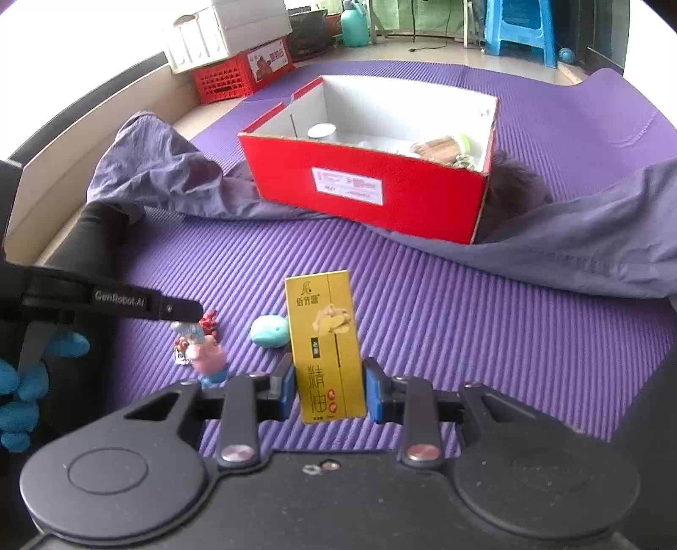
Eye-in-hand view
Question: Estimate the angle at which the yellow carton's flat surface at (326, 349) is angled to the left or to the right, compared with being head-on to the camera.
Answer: to the left by 5°

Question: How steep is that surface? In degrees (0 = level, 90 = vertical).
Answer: 27°

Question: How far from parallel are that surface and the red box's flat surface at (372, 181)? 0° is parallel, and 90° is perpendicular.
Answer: 73°

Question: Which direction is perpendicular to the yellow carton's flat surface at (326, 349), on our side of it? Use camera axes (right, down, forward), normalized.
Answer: [-0.05, -0.22, -0.97]

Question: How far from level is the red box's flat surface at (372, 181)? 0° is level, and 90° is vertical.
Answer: 85°

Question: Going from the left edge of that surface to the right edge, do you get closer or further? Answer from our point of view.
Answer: closer

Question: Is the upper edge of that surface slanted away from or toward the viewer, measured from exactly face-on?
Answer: toward the viewer

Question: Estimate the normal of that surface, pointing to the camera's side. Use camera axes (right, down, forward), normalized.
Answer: [-0.44, 0.78, -0.45]

